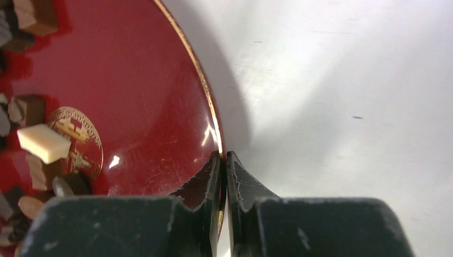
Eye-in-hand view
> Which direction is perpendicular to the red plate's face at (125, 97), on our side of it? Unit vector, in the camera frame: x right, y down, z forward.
(-0.35, 0.18, -0.92)
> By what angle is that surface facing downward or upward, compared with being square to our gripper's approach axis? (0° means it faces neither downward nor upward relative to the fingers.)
Upward by 39 degrees
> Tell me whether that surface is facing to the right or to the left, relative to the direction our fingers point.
To the left
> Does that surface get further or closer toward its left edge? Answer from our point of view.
Further
